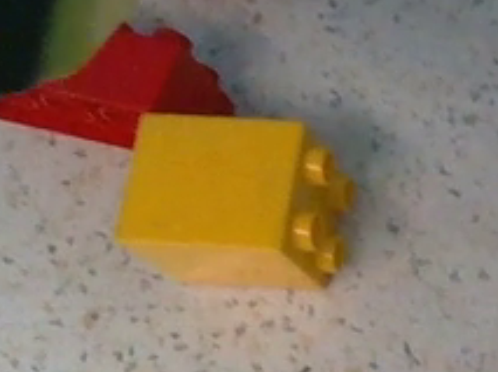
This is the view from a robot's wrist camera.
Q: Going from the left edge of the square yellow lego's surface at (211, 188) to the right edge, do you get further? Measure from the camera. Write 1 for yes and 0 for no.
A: 0
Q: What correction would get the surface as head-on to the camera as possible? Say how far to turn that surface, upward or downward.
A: turn it down by 25 degrees
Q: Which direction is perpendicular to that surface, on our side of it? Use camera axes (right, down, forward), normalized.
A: (-0.36, -0.39, -0.85)
